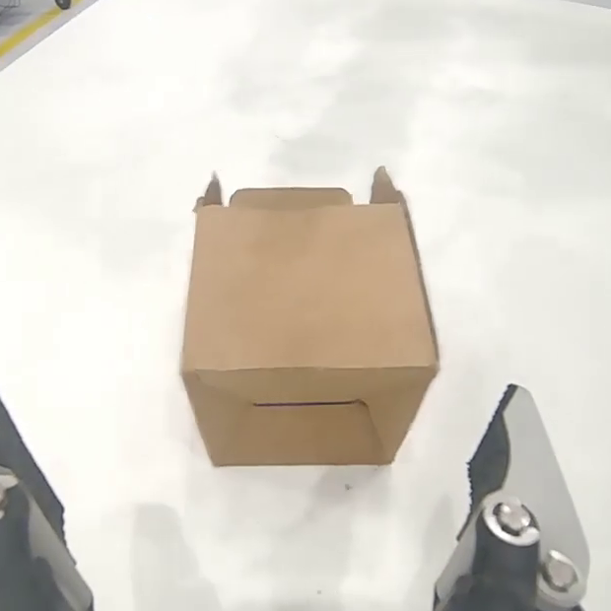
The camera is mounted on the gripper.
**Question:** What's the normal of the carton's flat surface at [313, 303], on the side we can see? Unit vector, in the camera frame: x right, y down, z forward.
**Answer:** [0.02, -0.65, -0.76]

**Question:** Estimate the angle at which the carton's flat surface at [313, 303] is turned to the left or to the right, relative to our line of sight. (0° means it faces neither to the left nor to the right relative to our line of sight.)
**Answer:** right by 2°

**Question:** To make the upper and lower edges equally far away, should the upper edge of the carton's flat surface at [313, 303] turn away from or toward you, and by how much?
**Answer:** turn it toward me by 41°

